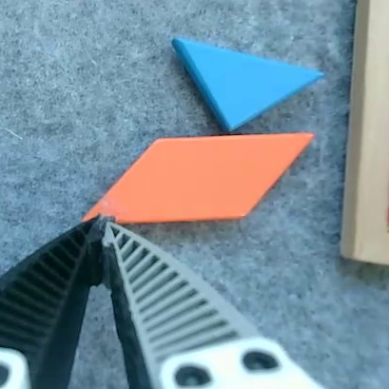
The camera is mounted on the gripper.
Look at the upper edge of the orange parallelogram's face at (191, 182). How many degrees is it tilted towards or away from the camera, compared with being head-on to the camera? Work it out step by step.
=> Normal (right, down, forward): [0.15, -0.02, -0.99]
Result: 3 deg away from the camera.
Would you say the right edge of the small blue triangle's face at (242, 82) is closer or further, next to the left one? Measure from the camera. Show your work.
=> Normal (right, down, forward): [0.15, 0.03, -0.99]
Result: Further.
